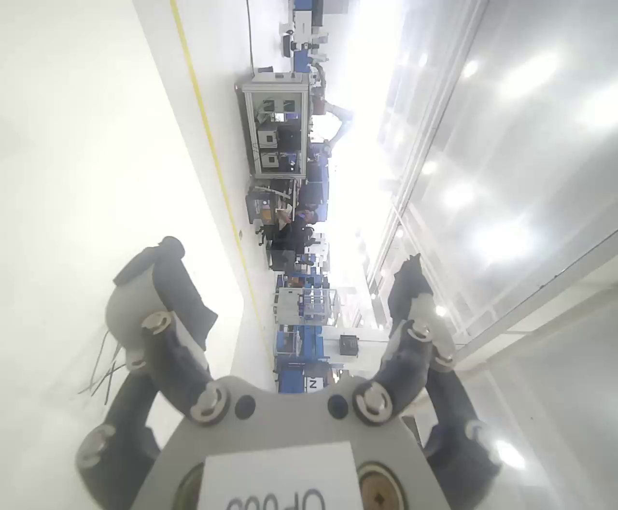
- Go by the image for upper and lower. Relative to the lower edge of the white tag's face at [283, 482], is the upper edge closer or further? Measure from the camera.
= further
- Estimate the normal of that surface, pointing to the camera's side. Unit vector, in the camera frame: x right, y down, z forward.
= x=0.04, y=-0.82, z=-0.57
